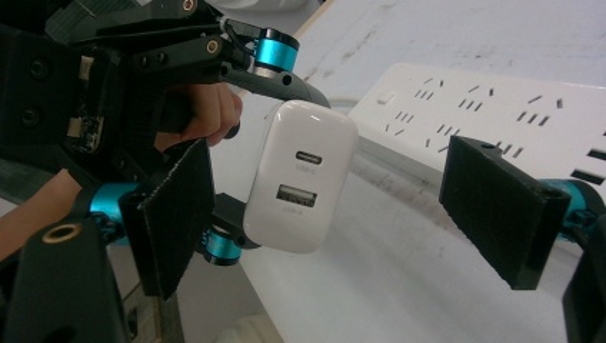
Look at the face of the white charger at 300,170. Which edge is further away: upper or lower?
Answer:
The lower edge
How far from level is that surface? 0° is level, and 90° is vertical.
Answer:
61 degrees
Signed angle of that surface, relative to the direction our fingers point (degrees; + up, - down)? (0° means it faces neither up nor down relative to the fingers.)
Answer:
8
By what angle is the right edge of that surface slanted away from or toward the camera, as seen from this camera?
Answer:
2 degrees away from the camera
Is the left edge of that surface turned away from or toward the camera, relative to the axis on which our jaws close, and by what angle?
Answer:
2 degrees toward the camera
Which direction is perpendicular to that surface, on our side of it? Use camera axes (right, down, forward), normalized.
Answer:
[0.03, 0.17, -0.99]
